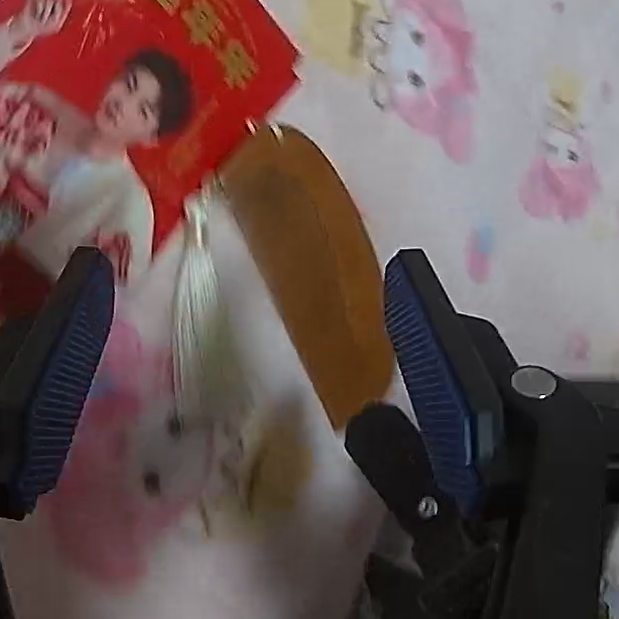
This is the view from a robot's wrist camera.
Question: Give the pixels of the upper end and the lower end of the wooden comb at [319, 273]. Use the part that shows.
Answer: [267, 125] and [370, 420]

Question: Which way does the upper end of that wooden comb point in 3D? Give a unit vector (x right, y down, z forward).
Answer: [-0.31, -0.87, -0.39]

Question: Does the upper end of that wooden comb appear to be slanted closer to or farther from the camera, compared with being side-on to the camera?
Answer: closer to the camera

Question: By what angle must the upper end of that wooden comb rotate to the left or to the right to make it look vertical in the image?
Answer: turn it 19° to the right

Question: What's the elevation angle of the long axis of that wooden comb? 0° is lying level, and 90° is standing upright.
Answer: 2°

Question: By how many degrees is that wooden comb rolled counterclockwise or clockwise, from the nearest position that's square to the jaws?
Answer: 20° counterclockwise

